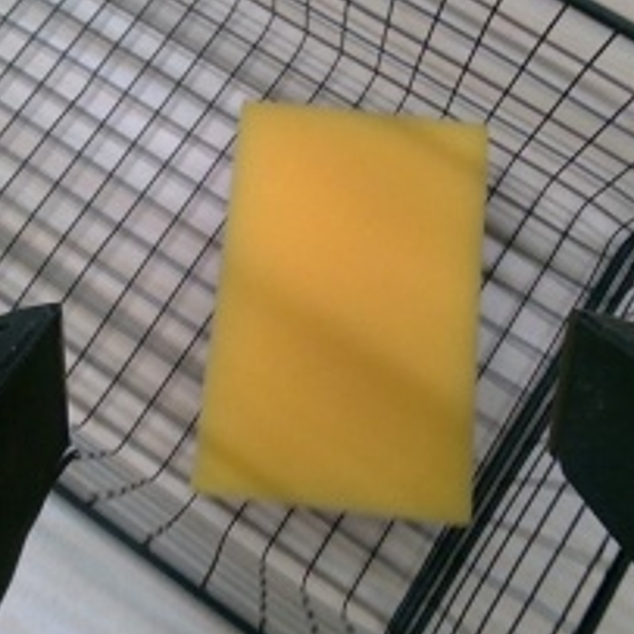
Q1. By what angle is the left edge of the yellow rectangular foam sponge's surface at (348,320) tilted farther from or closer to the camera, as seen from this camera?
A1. 7 degrees closer

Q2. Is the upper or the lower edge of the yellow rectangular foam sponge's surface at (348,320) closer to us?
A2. lower

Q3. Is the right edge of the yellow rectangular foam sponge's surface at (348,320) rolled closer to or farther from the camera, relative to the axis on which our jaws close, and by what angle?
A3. 3 degrees closer

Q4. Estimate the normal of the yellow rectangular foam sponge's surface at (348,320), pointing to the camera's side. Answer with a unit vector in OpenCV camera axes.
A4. [0.07, -0.19, -0.98]

